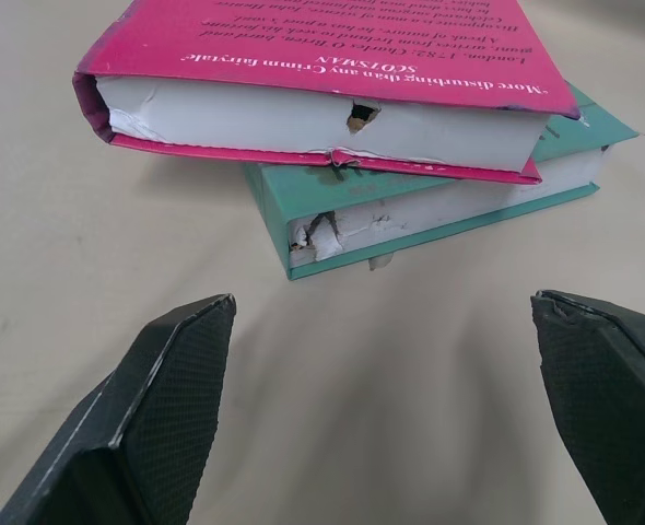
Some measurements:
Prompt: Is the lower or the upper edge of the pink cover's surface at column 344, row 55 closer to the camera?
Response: Lower

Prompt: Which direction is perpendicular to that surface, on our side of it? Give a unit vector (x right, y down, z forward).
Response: [0.04, -0.65, -0.76]

